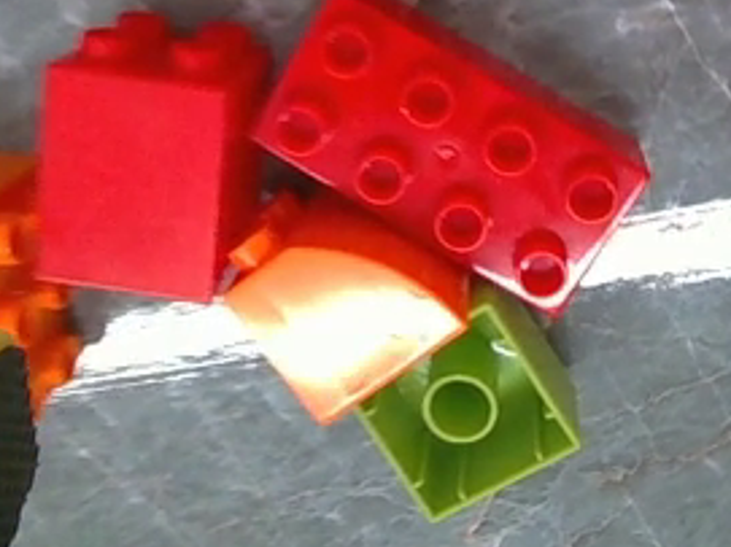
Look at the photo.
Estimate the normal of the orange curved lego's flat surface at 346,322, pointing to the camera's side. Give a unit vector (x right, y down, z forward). x=-0.16, y=0.38, z=-0.91
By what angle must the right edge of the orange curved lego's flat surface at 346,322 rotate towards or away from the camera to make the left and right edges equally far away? turn it away from the camera by 11°
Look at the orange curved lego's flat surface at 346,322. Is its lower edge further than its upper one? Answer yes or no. yes
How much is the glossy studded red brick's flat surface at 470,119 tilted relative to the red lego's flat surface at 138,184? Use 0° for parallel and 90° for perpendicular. 4°
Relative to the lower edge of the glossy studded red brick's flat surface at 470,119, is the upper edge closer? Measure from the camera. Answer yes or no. yes
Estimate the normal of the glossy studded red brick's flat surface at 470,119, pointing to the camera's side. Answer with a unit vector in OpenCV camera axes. x=-0.12, y=0.35, z=-0.93
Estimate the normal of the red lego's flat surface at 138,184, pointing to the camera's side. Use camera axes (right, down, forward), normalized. x=-0.12, y=0.41, z=-0.90
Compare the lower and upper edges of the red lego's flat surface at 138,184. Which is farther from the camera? lower
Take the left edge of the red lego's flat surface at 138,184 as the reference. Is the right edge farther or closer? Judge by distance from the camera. closer
